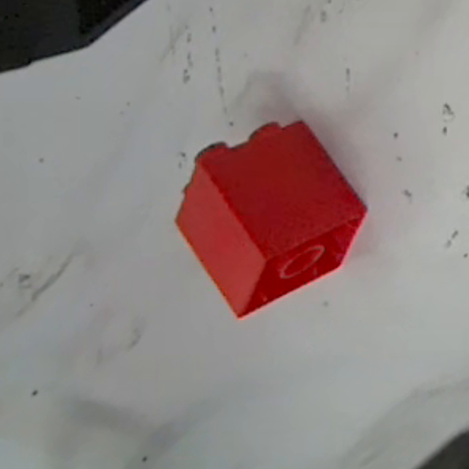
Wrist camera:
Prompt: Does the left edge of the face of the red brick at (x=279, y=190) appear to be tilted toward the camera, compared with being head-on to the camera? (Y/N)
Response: Y

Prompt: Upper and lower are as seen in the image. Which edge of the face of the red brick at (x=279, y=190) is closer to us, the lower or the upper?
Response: Lower.

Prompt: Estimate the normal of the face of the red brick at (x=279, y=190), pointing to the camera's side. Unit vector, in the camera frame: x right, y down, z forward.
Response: (0.13, -0.46, -0.88)

